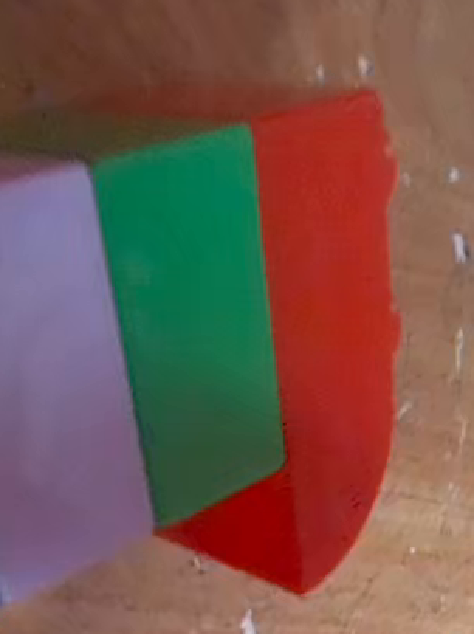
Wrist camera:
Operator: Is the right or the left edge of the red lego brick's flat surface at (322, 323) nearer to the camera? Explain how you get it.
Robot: Normal (right, down, forward): [0.66, 0.10, -0.74]
Result: Left.
